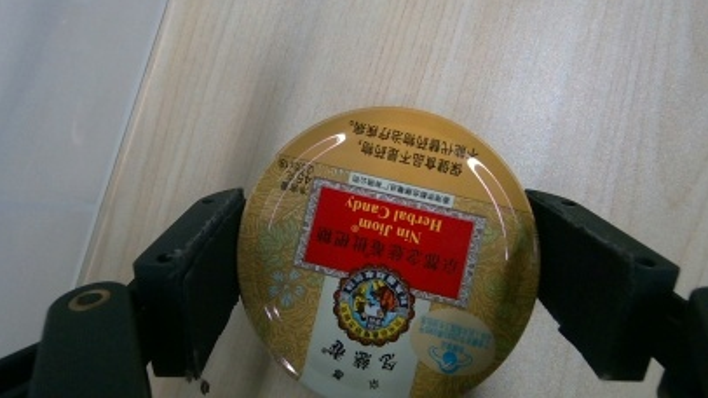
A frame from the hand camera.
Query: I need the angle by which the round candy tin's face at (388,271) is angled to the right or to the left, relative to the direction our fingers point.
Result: 3° left
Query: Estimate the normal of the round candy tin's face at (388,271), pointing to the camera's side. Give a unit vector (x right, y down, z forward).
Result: [-0.03, -0.03, -1.00]
